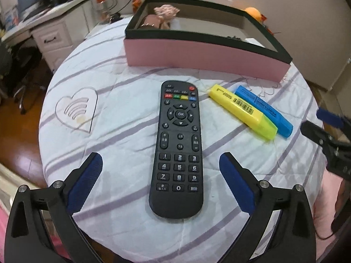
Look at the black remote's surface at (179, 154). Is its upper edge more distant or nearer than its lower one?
More distant
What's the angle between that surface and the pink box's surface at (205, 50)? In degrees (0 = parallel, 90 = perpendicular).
88 deg
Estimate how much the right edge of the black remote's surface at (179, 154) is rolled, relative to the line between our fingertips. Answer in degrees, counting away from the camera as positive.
1
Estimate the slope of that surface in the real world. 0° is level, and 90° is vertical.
2 deg
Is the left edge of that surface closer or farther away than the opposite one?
Closer
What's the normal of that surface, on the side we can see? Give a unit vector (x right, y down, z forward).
(0.12, -0.46, -0.88)
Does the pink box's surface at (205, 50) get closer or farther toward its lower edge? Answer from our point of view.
Farther
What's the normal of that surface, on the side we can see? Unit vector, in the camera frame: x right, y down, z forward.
(0.01, 0.87, -0.49)
